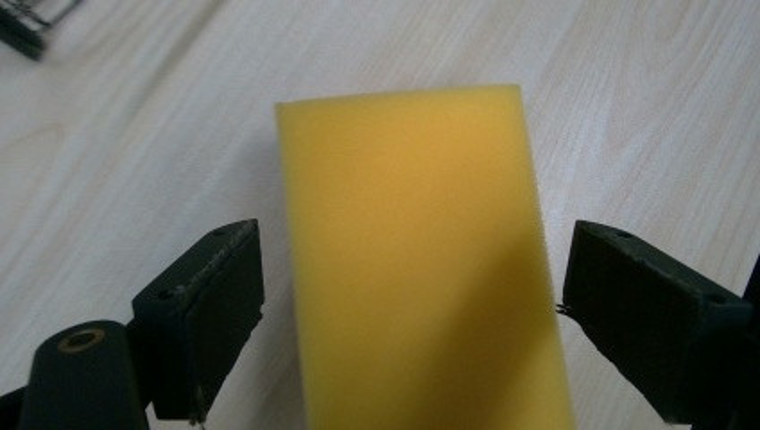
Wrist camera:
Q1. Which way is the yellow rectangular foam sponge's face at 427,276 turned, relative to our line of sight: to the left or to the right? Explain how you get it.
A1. Normal (right, down, forward): (0.09, -0.13, -0.99)
Result: right

